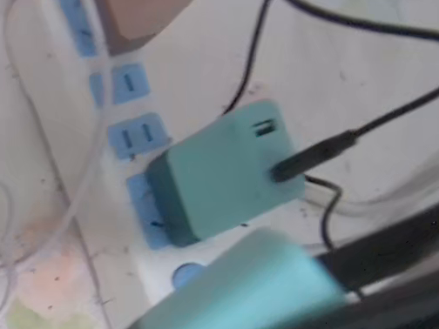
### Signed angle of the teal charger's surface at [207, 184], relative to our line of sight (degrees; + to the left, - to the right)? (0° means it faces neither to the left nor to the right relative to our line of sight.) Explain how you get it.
Normal (right, down, forward): [-0.54, 0.17, -0.82]
Result: 34

